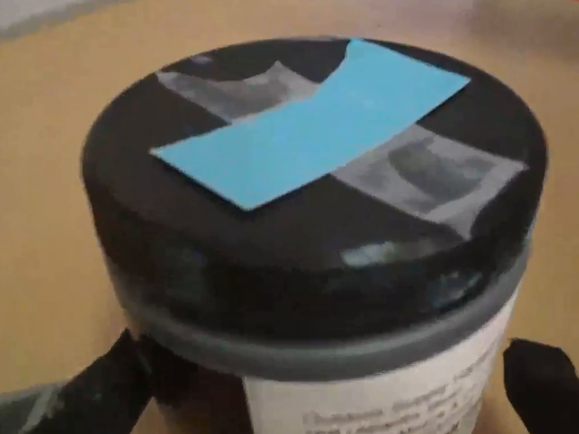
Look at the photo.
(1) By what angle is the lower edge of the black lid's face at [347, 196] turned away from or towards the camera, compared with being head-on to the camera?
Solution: 52 degrees towards.
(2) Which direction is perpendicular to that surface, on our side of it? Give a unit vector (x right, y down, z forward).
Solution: [-0.04, -0.76, -0.64]
